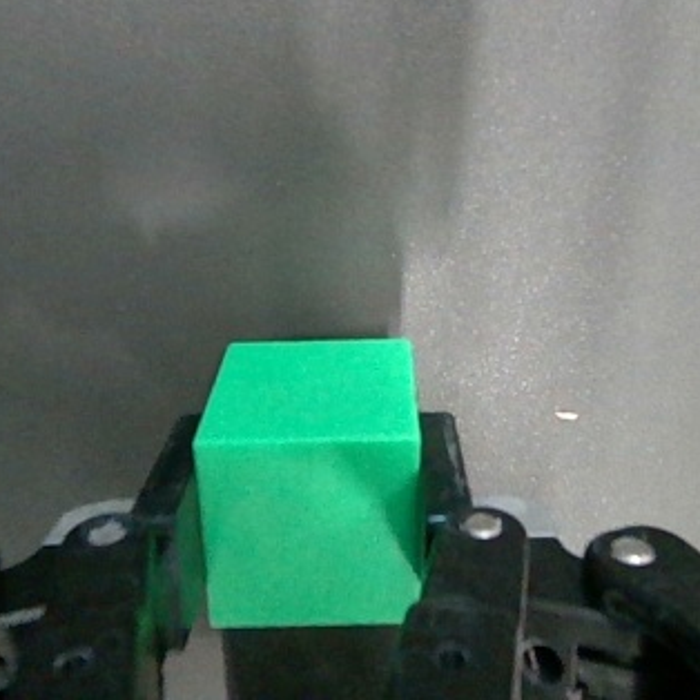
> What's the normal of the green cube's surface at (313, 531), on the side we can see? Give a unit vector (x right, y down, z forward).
(-0.01, 0.37, -0.93)
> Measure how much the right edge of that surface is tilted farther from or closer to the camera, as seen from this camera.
3° closer
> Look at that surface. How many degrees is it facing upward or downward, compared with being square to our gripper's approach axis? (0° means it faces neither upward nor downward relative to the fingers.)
5° down
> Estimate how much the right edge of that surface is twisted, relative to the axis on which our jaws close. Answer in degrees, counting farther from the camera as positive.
1
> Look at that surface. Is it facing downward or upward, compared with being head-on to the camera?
Down
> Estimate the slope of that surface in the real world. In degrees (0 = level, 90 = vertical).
10°
